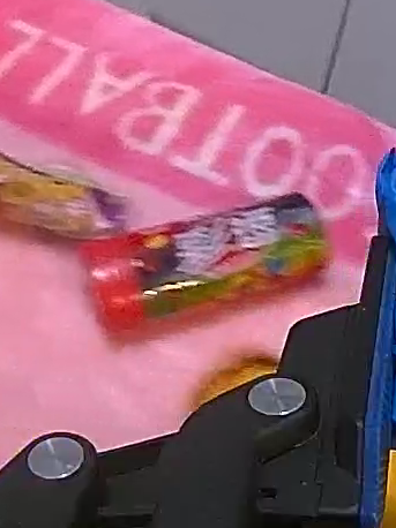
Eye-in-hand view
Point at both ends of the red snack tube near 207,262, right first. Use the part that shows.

325,231 and 89,290

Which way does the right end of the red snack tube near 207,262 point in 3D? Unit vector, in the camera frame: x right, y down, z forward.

[0.93, -0.24, 0.27]

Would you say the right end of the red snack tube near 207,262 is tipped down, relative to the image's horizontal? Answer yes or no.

no

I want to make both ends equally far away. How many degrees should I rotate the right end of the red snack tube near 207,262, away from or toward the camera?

turn it 17° toward the camera

